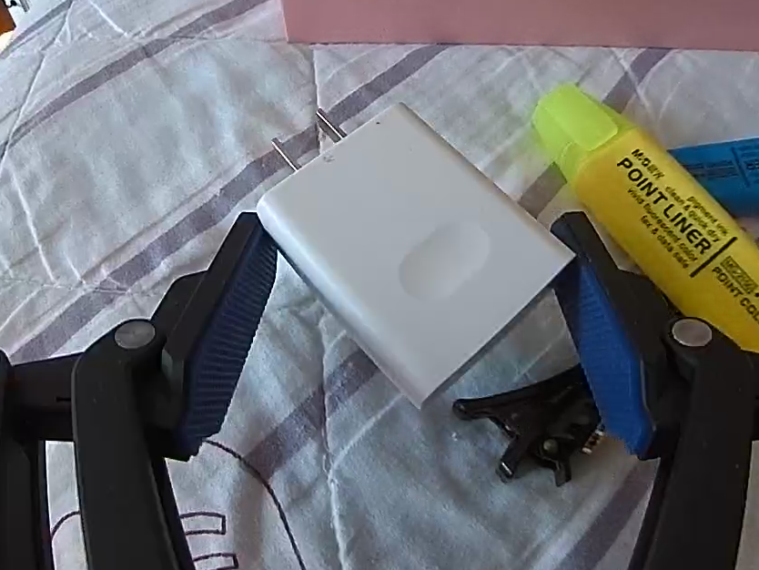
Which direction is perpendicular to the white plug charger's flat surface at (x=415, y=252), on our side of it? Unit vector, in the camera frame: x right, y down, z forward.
(-0.03, -0.25, -0.97)
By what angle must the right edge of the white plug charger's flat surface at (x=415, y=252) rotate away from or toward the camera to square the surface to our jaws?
0 degrees.
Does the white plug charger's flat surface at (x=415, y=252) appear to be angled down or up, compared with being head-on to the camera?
Up.
